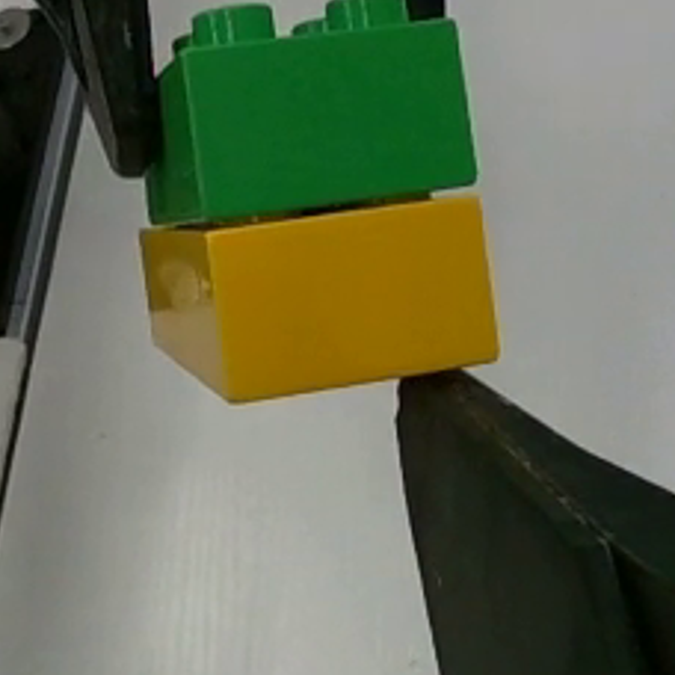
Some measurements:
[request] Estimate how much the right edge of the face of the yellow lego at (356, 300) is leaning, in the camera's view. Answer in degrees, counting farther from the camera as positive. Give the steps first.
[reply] Normal (right, down, forward): x=0.27, y=0.14, z=-0.95
Result: 17
